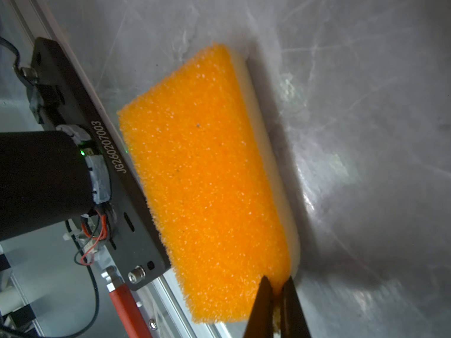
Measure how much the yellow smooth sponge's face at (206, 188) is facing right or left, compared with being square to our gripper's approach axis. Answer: Left by 22 degrees
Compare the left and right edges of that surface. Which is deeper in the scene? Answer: The left edge
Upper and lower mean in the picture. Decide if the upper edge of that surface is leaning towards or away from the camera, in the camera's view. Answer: Towards the camera
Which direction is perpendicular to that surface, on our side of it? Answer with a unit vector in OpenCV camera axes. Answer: [-0.58, 0.16, -0.80]
